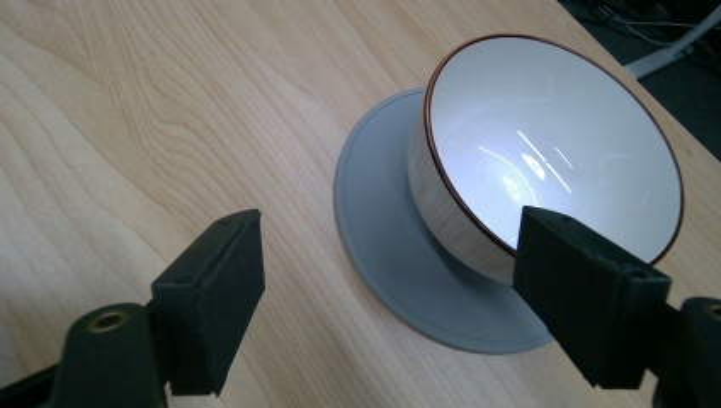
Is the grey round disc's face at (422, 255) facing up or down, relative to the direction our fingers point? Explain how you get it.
Normal (right, down, forward): (0.20, -0.40, -0.89)
Fingers: (-0.01, -0.31, 0.95)
Result: up
